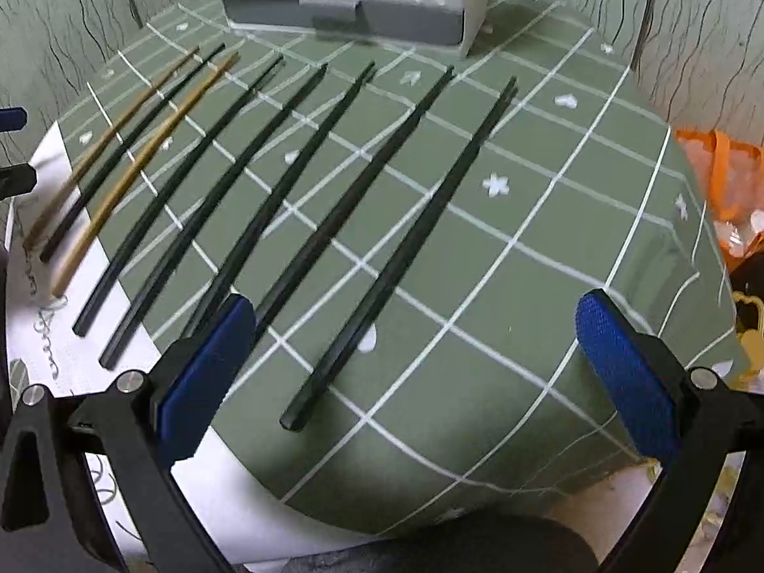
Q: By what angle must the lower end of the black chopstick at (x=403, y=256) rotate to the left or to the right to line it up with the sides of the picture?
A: Turn it 33° right.
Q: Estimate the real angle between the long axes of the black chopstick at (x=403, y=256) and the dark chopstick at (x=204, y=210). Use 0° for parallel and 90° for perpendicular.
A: 8°.
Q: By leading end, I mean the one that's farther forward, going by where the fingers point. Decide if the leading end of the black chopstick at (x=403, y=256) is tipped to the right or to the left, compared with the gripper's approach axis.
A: Right.
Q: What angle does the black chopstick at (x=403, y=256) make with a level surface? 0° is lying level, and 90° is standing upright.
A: 0°.
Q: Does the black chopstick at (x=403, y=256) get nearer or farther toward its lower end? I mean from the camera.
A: Nearer.
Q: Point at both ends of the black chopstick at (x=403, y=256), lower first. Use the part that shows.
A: (x=286, y=429) and (x=516, y=79)
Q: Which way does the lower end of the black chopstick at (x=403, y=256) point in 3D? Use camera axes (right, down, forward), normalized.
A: (-0.52, 0.78, -0.34)
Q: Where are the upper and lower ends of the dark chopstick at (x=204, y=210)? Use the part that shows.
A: (x=327, y=65) and (x=104, y=368)
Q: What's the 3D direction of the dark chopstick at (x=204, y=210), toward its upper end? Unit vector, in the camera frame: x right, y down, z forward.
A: (0.39, -0.84, 0.37)
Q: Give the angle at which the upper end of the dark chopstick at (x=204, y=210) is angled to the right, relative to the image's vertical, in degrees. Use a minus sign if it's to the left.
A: 36
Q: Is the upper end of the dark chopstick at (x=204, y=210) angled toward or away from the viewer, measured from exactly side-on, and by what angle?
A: 21° away.
